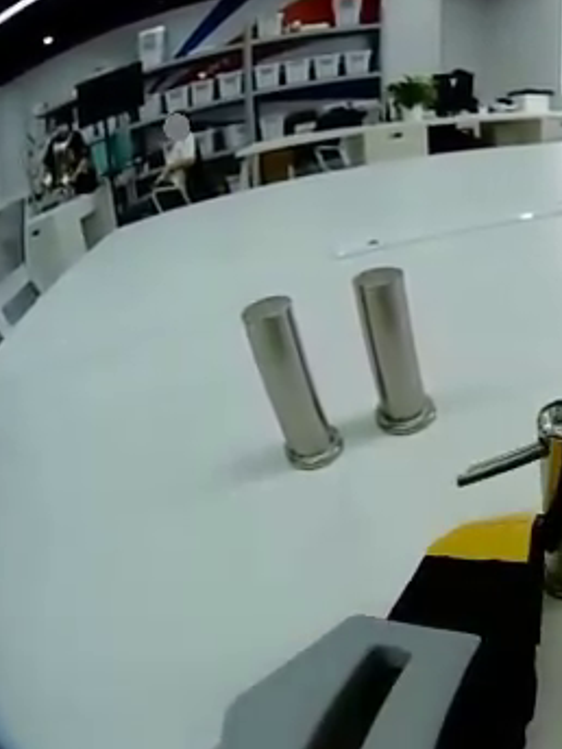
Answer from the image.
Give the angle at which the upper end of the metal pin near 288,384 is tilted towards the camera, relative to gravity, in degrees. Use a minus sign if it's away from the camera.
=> -1
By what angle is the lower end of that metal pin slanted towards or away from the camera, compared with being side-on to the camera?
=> away by 30 degrees
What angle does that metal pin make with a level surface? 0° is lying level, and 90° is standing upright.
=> 89 degrees
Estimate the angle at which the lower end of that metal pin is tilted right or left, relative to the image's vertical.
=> right by 20 degrees
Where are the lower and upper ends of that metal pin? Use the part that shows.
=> 321,466 and 262,299
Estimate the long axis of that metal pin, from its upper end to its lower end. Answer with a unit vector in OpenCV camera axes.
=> [0.30, 0.83, 0.47]
